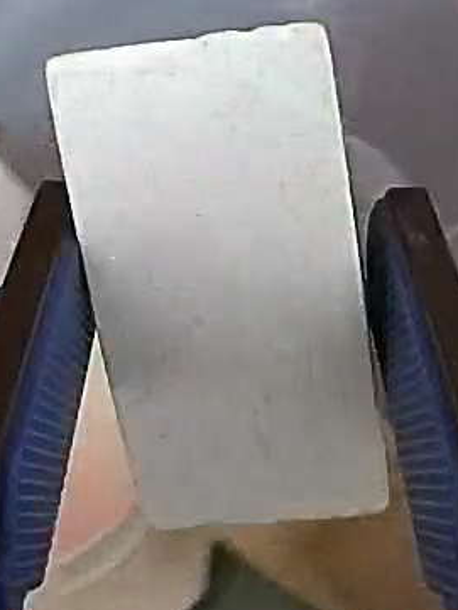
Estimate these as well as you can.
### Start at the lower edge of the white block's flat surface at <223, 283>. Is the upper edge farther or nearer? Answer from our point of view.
Nearer

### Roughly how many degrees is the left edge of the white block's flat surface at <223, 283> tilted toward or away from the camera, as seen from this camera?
Away by 4°

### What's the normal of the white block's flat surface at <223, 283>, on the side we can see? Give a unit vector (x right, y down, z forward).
(-0.06, 0.43, -0.90)

